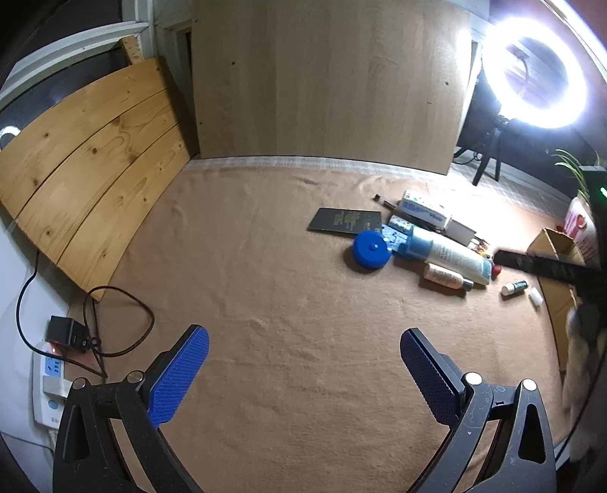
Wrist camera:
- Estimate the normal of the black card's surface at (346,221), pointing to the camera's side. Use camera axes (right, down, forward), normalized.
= (-0.07, -0.69, -0.72)
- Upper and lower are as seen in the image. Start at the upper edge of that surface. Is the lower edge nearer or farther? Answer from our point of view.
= Nearer
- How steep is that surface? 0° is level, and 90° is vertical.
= 6 degrees
